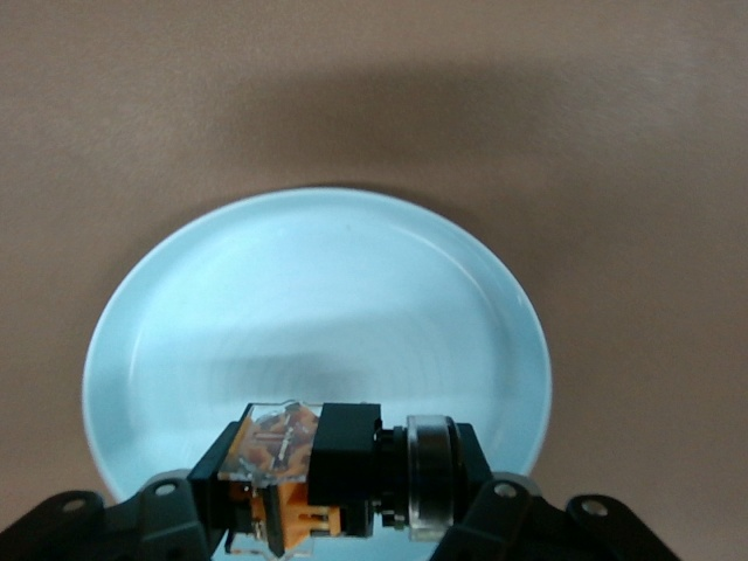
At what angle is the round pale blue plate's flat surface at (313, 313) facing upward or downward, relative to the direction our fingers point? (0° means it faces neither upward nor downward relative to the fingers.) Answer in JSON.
{"direction": "down", "degrees": 14}
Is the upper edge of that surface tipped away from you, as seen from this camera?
no
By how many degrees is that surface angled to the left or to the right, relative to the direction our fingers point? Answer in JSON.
{"direction": "right", "degrees": 5}
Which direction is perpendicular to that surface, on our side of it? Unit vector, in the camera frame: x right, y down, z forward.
(0.08, 0.32, -0.94)
